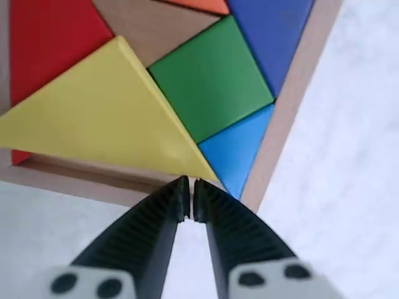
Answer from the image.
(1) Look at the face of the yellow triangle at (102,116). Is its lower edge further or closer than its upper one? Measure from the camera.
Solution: Further
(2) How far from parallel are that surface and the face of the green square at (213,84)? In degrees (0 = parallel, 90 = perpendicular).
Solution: 6°
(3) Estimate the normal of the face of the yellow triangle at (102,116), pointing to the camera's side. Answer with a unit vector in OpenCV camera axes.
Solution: x=-0.03, y=0.47, z=-0.88
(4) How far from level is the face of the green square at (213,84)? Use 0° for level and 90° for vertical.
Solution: 1°
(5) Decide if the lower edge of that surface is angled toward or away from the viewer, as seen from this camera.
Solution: Away
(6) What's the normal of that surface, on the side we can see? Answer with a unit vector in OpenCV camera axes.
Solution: x=-0.03, y=0.38, z=-0.92
